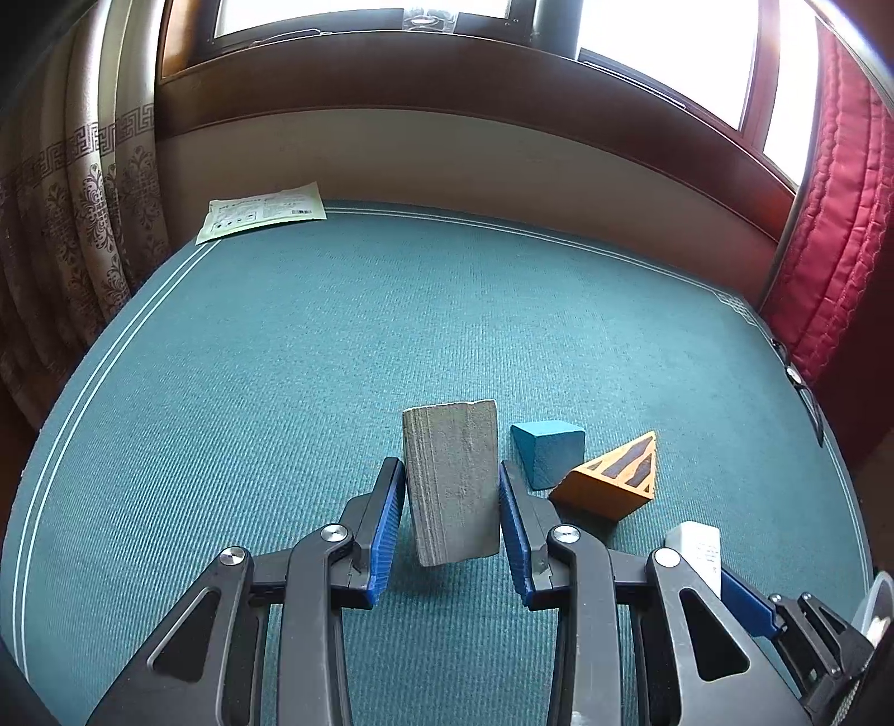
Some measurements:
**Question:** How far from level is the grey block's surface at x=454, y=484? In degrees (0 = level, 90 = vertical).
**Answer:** 46 degrees

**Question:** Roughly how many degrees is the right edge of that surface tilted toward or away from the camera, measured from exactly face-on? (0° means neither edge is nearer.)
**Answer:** 11 degrees away

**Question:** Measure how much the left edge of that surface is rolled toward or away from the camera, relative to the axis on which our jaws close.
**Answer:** 9 degrees toward

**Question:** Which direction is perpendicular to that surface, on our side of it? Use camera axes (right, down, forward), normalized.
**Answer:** x=0.16, y=0.04, z=-0.99

